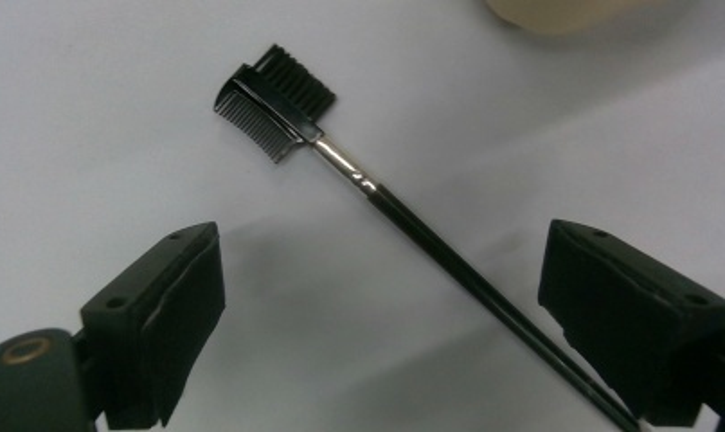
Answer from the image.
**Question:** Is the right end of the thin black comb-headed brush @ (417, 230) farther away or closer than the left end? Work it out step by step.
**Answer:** Ends: right (635, 431); left (239, 67)
Axis, left to right (right, down, forward): (0.73, 0.67, 0.09)
Result: farther away

